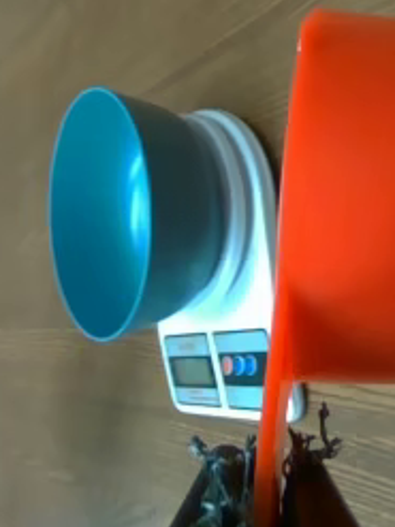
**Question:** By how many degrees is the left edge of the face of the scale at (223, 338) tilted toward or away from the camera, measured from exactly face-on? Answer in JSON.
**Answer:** {"direction": "away", "degrees": 56}

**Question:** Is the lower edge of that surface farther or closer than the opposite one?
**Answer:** farther

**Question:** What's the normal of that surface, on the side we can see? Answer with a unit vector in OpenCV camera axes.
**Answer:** x=-0.84, y=0.13, z=-0.53

